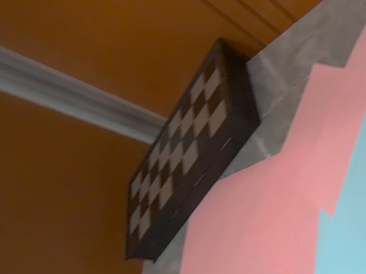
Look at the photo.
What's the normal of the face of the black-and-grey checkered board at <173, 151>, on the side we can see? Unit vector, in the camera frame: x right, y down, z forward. (-0.90, -0.35, -0.27)
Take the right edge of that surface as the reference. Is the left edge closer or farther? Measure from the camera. farther
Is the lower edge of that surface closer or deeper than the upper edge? closer
